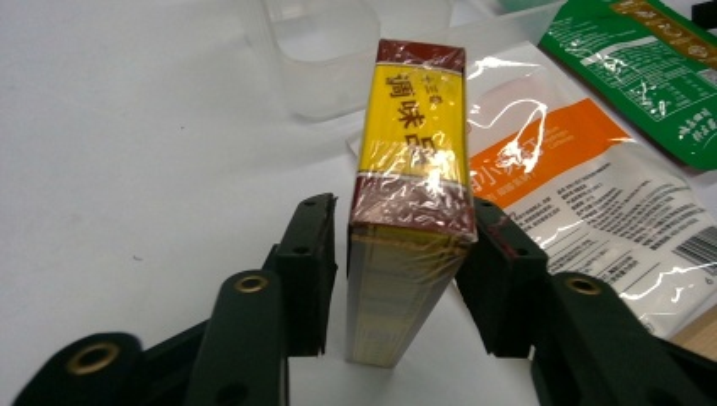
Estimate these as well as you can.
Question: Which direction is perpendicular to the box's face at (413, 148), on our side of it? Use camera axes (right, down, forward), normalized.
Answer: (0.07, -0.52, -0.85)

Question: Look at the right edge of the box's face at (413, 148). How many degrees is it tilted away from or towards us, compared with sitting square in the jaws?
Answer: 4 degrees away

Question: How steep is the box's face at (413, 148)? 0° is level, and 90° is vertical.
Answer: 2 degrees

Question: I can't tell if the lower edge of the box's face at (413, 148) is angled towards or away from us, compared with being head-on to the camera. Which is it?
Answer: towards

